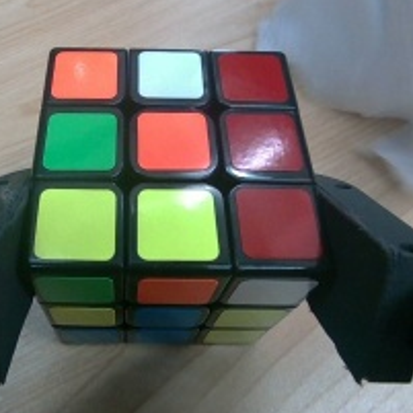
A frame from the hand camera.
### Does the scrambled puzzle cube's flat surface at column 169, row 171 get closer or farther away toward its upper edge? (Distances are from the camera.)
Farther away

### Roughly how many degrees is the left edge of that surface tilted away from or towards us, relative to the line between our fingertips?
1 degree towards

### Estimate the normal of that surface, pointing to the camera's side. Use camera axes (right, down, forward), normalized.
x=0.18, y=-0.48, z=-0.86

